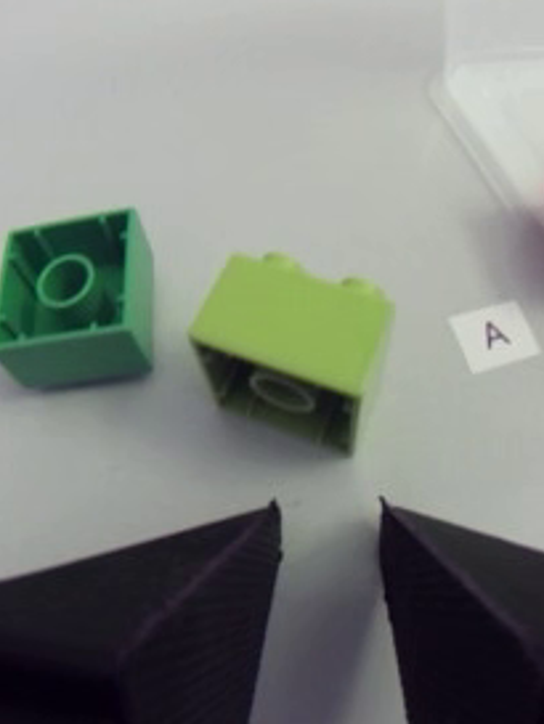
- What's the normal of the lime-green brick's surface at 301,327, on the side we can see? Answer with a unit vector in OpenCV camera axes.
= (-0.10, -0.39, -0.91)
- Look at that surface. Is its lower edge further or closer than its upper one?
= Closer.
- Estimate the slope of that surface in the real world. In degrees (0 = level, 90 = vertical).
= 3°.
